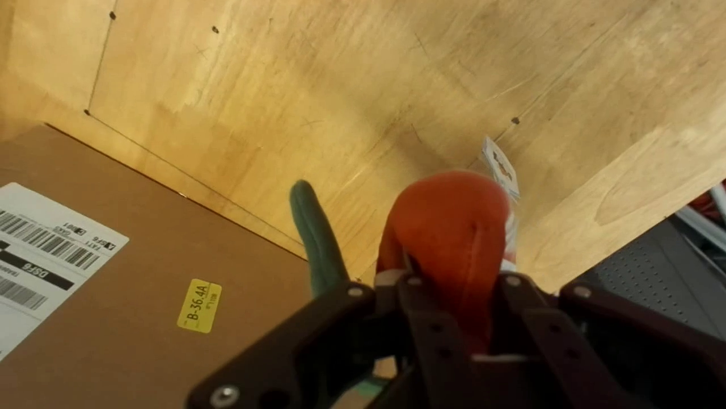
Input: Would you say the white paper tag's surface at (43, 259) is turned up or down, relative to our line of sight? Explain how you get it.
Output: Normal (right, down, forward): x=0.46, y=-0.71, z=-0.53
Result: up
